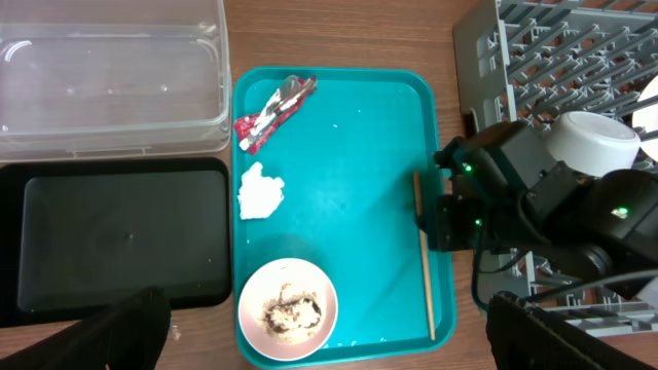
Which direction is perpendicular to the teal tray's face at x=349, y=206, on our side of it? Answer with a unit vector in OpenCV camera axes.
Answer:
(0.16, -0.15, -0.98)
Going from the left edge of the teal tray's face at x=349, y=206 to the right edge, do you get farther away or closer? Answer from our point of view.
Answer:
farther away
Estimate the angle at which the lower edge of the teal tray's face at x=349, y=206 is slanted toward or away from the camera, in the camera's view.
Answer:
5° toward
